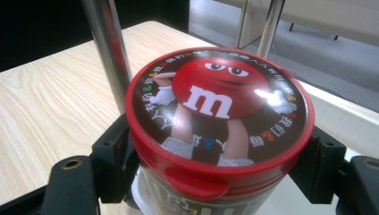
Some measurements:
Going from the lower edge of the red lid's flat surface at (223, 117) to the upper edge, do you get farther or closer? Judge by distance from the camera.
Farther.
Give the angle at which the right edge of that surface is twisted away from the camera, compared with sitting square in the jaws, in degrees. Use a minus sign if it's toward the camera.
2
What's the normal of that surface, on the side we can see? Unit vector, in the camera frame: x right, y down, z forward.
x=0.05, y=-0.69, z=-0.72
